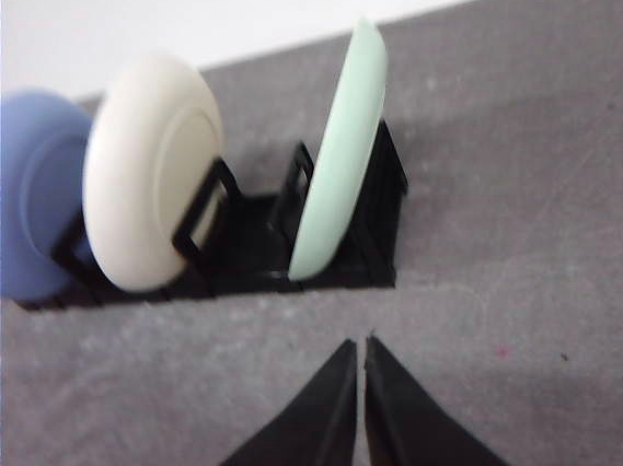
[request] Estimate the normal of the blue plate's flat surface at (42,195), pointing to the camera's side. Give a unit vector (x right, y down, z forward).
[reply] x=0.96, y=0.14, z=-0.22
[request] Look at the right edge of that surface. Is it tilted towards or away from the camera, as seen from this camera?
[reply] Away from the camera
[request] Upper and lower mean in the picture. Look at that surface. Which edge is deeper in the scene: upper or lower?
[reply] The lower edge
